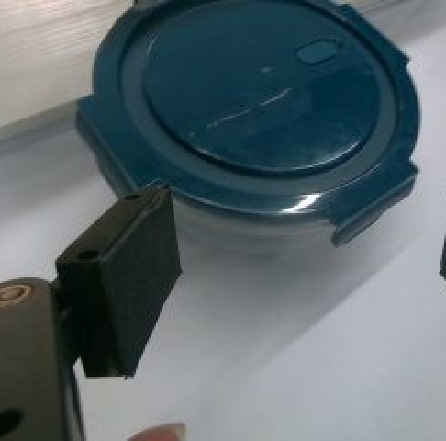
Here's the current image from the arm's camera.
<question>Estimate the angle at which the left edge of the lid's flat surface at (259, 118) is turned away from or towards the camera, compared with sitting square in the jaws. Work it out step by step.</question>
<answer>Normal (right, down, forward): (0.04, -0.44, -0.90)
Line between the fingertips: (0.99, 0.00, -0.15)
Result: towards the camera by 10 degrees</answer>
